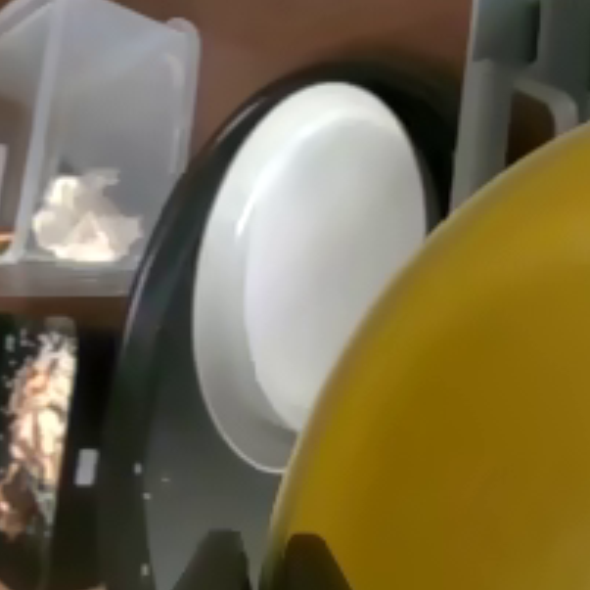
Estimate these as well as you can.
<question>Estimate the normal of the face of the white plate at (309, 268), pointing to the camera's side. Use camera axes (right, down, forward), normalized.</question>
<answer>x=-0.81, y=-0.14, z=-0.58</answer>
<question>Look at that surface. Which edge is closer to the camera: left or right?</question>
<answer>The right edge</answer>
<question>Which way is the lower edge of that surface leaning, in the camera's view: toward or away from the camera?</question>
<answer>Toward the camera</answer>
